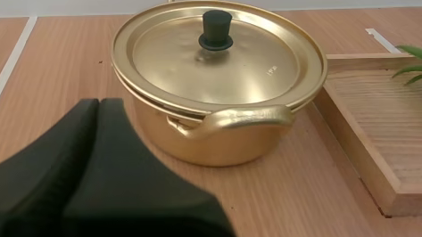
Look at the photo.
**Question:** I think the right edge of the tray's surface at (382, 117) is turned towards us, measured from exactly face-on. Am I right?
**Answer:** No.

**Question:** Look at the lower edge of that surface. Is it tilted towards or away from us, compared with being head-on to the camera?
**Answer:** Towards.

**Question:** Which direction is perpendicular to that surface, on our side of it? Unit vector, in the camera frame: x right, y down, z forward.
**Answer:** [0.09, -0.71, -0.70]

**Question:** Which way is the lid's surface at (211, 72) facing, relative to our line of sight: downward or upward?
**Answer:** Up.

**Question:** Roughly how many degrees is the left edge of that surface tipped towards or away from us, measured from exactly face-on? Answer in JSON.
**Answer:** {"direction": "towards", "degrees": 8}

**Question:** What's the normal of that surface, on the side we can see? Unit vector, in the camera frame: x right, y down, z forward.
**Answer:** [0.09, -0.72, -0.69]

